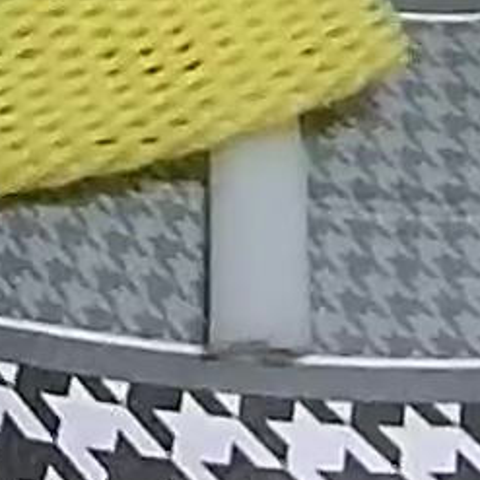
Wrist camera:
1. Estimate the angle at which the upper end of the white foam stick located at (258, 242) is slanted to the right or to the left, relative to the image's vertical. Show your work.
Ends: upper (254, 128); lower (260, 355)
Result: left by 1 degree
